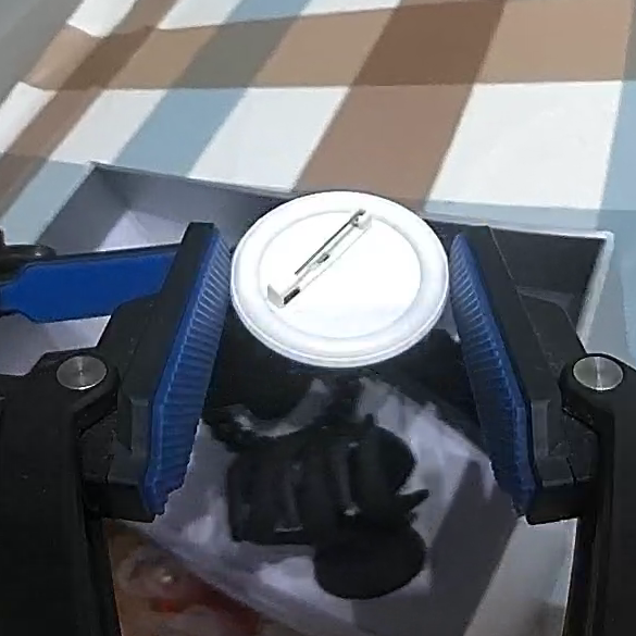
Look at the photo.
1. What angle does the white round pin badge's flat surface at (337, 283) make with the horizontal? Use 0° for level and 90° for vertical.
24°
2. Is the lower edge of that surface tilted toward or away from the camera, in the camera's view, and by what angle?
Toward the camera by 24°
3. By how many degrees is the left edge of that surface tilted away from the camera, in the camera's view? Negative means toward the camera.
1
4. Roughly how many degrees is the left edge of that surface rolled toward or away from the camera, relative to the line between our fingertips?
Away from the camera by 1°
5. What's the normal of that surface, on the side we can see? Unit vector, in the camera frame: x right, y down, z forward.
(-0.05, -0.35, -0.93)
